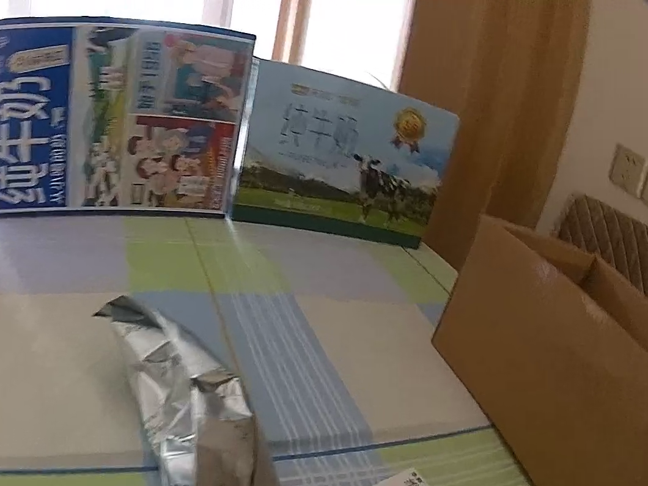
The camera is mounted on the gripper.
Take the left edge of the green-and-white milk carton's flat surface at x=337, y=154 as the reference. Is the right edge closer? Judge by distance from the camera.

No.

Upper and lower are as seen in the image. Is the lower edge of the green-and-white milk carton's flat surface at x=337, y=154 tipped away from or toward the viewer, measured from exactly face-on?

Away.

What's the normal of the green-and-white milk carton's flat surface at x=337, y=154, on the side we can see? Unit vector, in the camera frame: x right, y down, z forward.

(0.32, 0.39, -0.86)

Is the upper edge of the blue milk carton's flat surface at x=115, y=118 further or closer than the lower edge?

Closer.

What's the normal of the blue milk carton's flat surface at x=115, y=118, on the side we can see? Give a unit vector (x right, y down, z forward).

(0.44, 0.44, -0.79)

